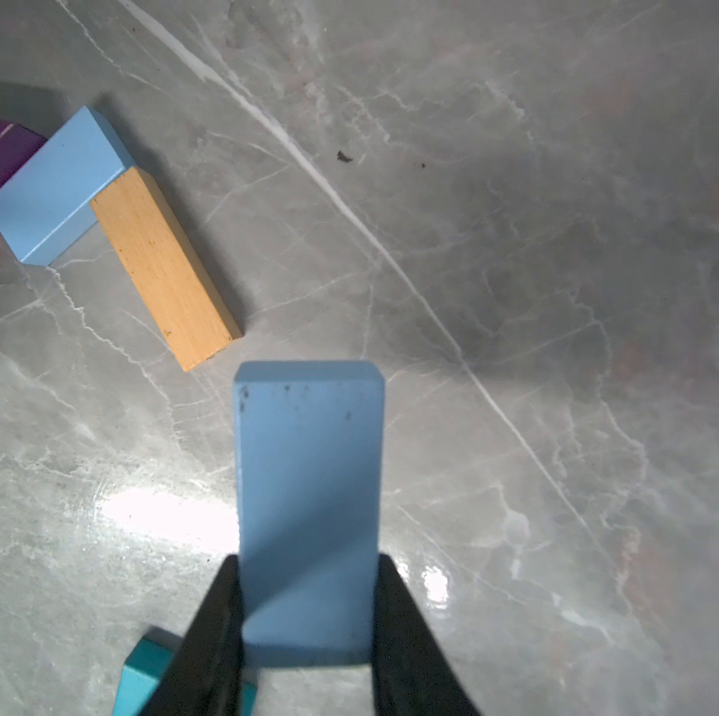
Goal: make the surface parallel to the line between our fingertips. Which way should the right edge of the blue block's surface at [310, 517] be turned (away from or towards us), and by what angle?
0 degrees.
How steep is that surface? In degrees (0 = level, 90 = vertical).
11 degrees.
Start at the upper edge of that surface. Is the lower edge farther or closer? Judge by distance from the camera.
Farther.
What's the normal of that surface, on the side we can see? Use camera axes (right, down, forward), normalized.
x=0.17, y=0.20, z=-0.96
